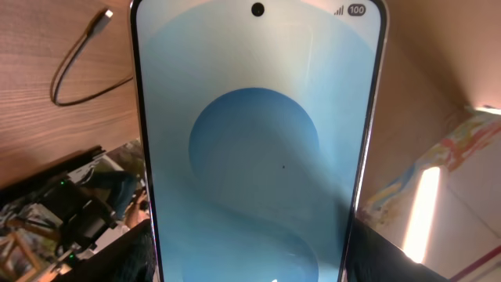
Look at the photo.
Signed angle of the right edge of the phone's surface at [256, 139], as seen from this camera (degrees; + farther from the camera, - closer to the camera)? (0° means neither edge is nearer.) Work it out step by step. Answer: Normal (right, down, forward): (0.00, 0.29, -0.96)
Result: 1
